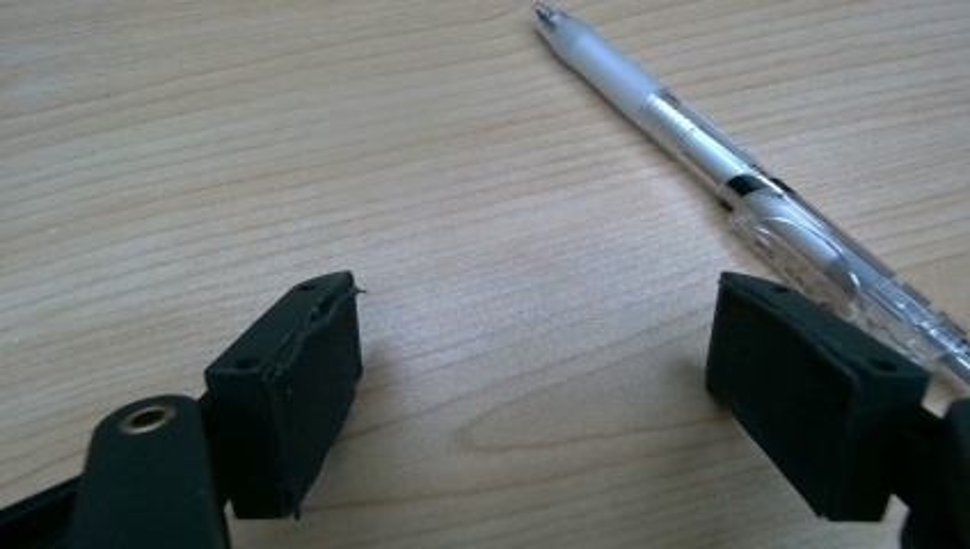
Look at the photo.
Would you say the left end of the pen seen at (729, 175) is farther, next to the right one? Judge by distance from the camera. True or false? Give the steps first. Ends: left (535, 6); right (969, 385)
Axis, right to left (right, down, forward): (-0.55, -0.73, 0.40)
Result: true
